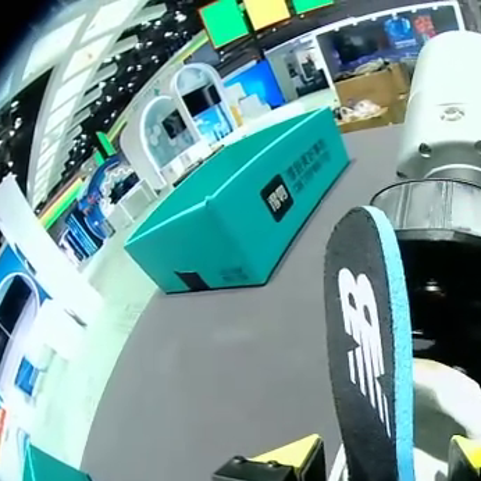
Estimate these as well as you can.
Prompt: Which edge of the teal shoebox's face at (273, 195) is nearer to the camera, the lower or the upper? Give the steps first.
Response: Normal (right, down, forward): (0.66, -0.11, -0.75)
Result: Lower.

